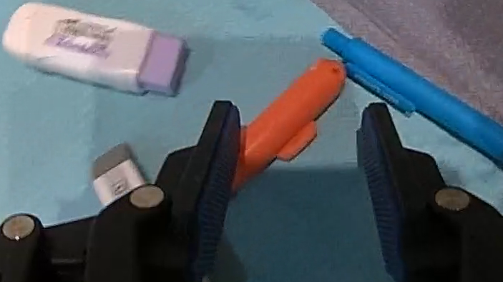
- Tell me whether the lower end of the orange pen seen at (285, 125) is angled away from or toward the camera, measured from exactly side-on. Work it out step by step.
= Ends: lower (227, 185); upper (342, 63)
Axis, upper to lower (right, down, forward): (-0.69, 0.72, -0.08)
Result: toward
